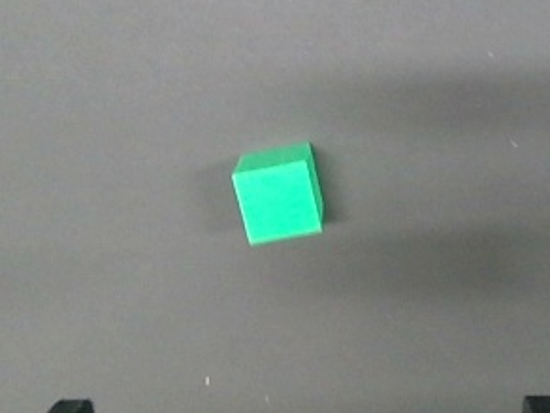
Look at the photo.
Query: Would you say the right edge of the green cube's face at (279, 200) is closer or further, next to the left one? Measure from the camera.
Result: Closer
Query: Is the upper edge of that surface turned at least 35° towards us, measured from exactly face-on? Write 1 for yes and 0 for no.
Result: 0
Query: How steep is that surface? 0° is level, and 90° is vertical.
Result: 3°
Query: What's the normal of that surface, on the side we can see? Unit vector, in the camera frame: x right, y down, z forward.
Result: (-0.15, 0.32, -0.94)
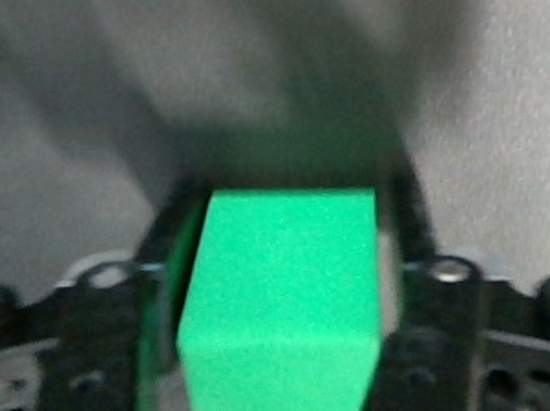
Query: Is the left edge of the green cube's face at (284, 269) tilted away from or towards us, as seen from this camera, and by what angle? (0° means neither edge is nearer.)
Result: Away from us by 4°
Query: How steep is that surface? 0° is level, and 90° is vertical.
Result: 89°
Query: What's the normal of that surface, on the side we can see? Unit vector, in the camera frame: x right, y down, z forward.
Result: (-0.05, -0.76, -0.65)
